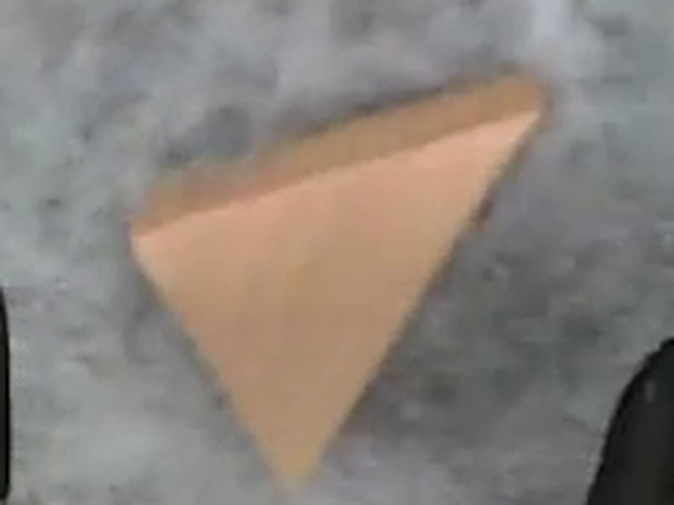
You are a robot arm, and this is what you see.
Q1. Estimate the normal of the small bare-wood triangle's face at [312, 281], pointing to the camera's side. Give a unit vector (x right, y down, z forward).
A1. [-0.01, 0.59, -0.81]

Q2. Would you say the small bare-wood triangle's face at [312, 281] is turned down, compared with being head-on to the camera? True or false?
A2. True

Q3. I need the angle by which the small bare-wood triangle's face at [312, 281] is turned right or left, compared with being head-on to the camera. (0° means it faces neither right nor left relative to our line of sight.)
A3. 1° left

